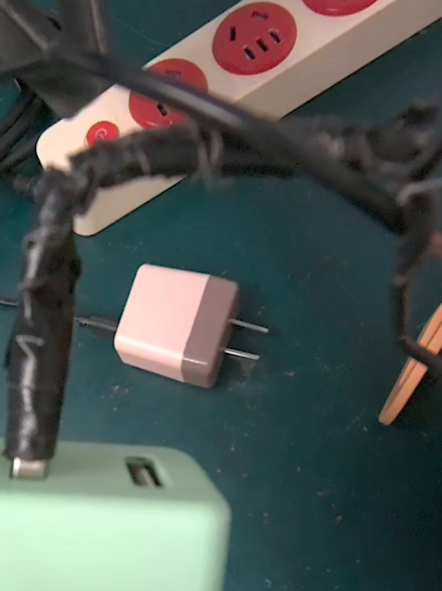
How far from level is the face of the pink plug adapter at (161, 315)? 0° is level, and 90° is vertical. 5 deg
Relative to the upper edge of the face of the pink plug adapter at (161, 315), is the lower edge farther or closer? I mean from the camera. Closer
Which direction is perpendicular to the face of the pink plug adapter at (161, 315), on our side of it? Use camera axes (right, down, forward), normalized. [-0.06, -0.43, -0.90]
